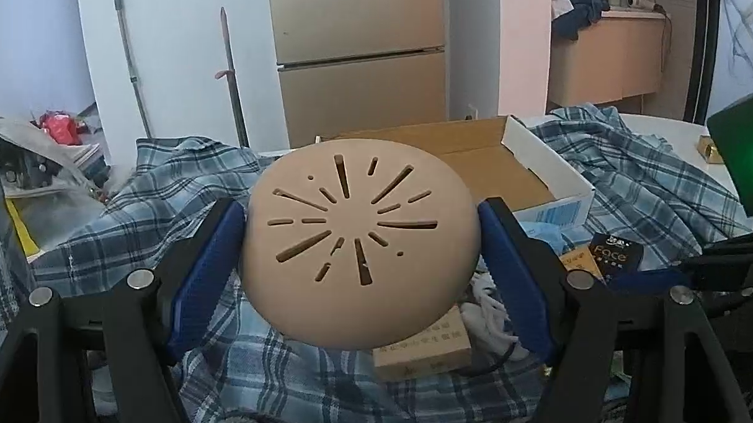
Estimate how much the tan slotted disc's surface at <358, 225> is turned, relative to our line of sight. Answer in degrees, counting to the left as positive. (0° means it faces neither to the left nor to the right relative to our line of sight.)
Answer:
8
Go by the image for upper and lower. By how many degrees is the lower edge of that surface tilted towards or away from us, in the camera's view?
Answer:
towards by 34°
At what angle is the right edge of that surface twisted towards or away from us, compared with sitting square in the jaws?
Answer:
towards by 7°
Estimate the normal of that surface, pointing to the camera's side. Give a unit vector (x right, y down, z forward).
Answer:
[-0.08, -0.59, -0.80]
